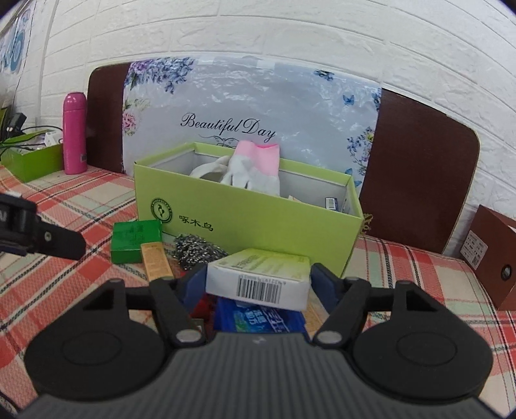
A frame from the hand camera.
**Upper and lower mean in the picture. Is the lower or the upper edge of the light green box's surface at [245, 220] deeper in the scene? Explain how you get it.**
Normal (right, down, forward): [-0.29, 0.42, -0.86]
Result: the lower edge

